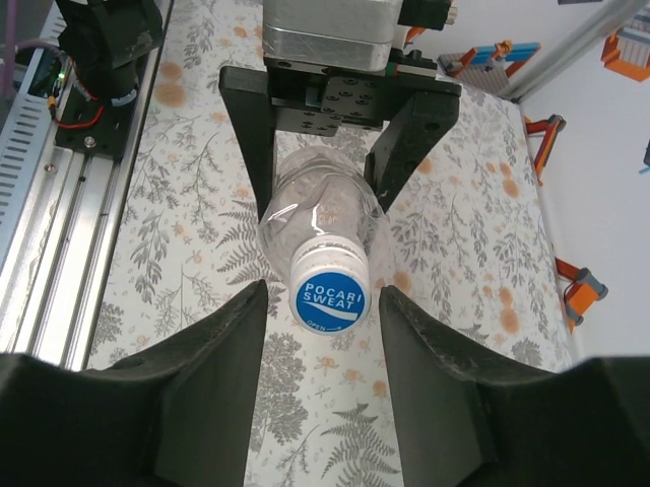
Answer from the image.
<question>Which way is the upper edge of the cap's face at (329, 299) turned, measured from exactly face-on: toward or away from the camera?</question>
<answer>Toward.</answer>
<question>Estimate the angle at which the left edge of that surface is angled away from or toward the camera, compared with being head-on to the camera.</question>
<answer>4 degrees toward.</answer>
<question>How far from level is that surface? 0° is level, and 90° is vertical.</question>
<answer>46 degrees.</answer>
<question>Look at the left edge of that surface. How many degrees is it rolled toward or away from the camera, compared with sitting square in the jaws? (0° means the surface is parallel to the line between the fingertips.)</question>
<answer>3 degrees toward.</answer>
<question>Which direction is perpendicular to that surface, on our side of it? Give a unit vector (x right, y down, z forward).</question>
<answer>(0.04, 0.34, -0.94)</answer>
